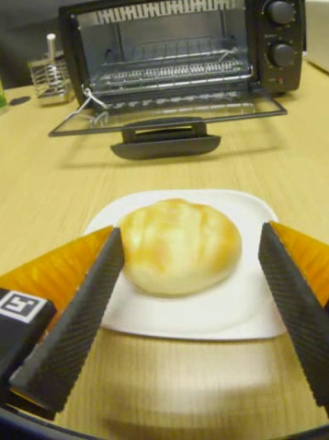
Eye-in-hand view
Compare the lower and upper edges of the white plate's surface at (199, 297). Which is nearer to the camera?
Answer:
lower
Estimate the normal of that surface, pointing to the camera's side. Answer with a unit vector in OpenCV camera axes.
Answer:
(-0.16, -0.66, -0.73)
